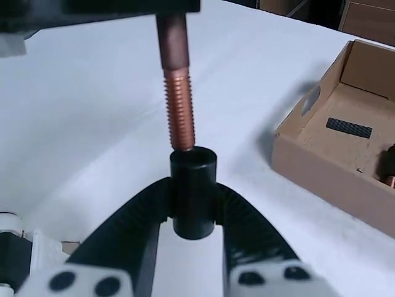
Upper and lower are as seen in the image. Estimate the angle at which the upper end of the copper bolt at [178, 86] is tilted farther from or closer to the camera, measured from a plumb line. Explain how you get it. Ends: upper [171, 15]; lower [184, 150]
Axis, lower to upper (right, down, forward): (-0.05, -0.83, -0.56)
Up: (-0.13, -0.59, -0.79)
Result: Farther by 18°.
